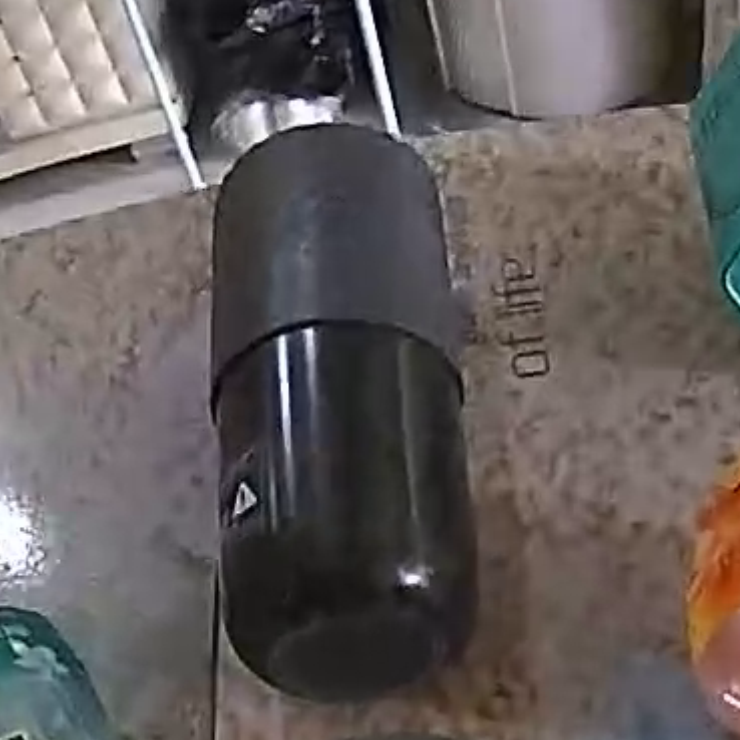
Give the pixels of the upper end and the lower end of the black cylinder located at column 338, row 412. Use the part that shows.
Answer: column 317, row 127 and column 365, row 699
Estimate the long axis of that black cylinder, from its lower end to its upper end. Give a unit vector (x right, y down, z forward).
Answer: (-0.08, -0.79, 0.60)
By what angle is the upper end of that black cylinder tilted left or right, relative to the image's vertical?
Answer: 5° left
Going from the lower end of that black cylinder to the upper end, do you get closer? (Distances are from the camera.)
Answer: no
